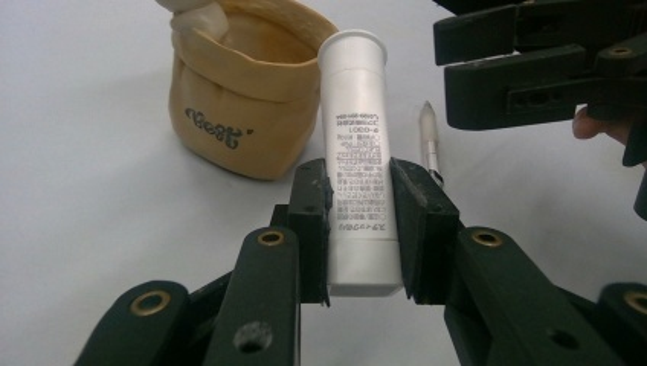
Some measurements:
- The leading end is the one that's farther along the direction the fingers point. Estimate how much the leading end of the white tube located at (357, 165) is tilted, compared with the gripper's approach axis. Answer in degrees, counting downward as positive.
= -51
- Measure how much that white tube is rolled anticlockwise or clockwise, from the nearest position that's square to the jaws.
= Anticlockwise by 2°.
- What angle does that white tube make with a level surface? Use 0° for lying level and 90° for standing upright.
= 18°.
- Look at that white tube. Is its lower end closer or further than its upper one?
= Closer.
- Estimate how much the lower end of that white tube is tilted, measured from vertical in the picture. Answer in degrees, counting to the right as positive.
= 4
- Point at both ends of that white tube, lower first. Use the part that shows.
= (366, 296) and (347, 31)
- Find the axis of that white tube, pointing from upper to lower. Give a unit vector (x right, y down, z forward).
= x=0.03, y=0.93, z=-0.36
